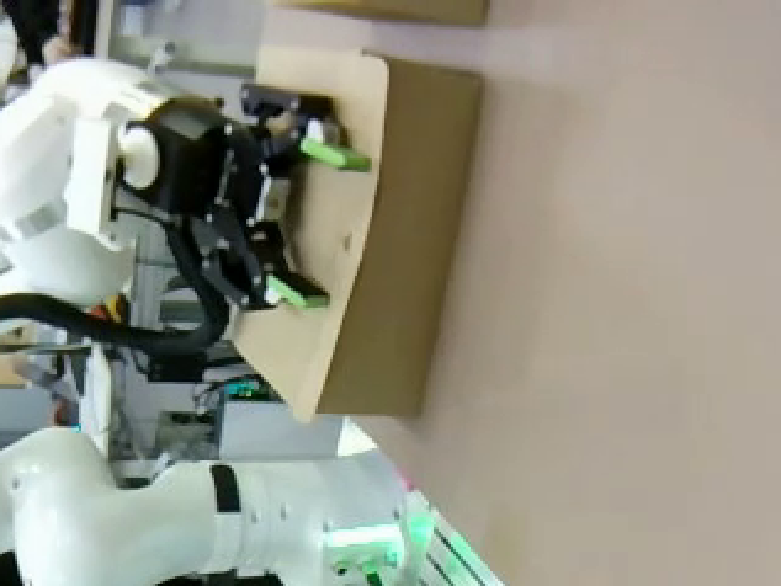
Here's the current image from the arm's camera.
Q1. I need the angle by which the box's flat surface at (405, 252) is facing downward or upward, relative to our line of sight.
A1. 15 degrees downward

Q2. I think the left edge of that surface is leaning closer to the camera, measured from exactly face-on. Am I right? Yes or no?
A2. yes

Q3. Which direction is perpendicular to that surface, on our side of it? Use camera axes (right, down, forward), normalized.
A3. (0.44, 0.26, -0.86)

